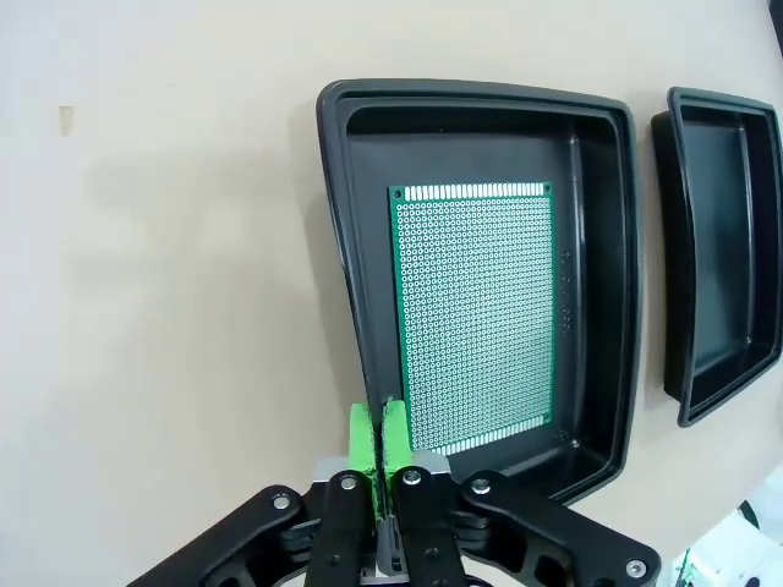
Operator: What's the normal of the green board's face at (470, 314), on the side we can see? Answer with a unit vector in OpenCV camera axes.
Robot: [0.33, 0.16, -0.93]
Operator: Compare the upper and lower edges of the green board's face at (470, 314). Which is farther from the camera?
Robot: Lower
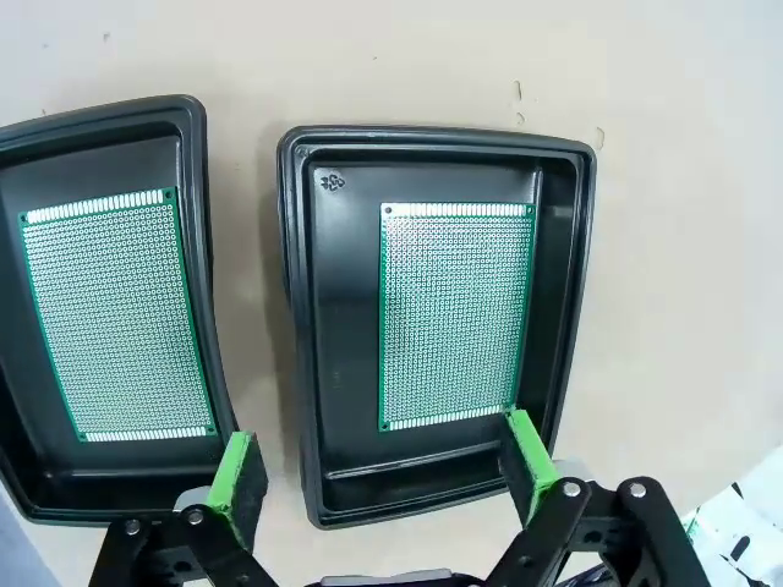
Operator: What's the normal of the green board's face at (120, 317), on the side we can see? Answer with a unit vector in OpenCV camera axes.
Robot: [0.28, 0.30, -0.91]
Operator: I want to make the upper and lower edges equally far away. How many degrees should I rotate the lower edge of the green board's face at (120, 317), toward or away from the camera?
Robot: Turn it toward the camera by 21°
